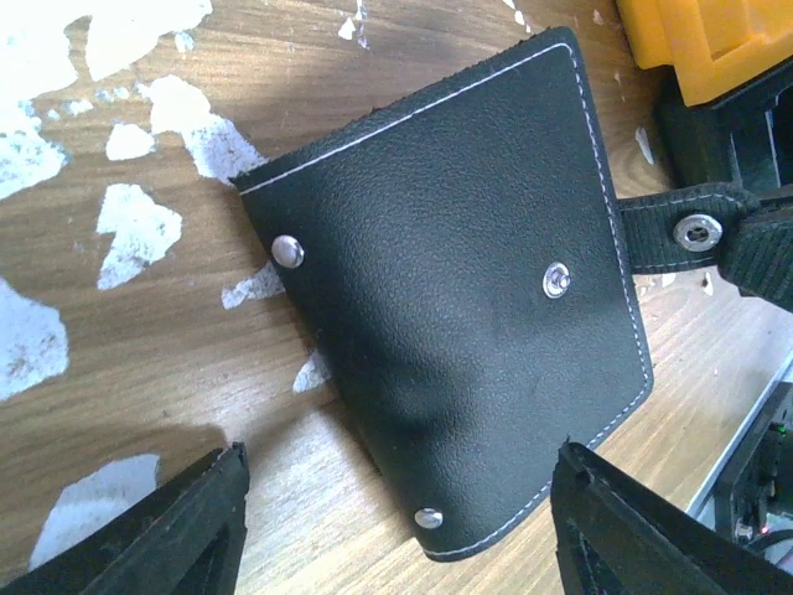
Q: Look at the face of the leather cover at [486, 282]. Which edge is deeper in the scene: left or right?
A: The right edge
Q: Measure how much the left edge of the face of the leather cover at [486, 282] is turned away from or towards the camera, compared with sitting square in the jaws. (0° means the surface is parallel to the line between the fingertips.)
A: Towards the camera by 27°
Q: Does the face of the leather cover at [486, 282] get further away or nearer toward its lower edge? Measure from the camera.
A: Further away
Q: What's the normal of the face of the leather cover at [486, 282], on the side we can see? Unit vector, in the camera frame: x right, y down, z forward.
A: x=0.45, y=0.18, z=-0.87
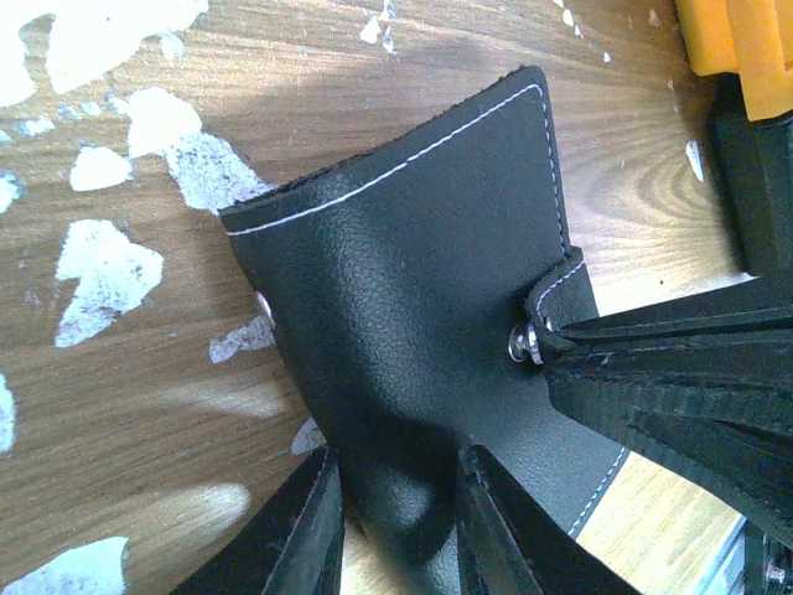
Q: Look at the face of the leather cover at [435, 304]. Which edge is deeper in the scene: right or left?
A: The right edge
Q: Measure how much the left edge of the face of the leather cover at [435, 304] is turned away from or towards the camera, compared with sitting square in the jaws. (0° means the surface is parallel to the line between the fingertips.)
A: Towards the camera by 41°
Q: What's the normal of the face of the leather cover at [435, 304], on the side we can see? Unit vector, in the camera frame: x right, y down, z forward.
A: x=0.65, y=0.12, z=-0.75
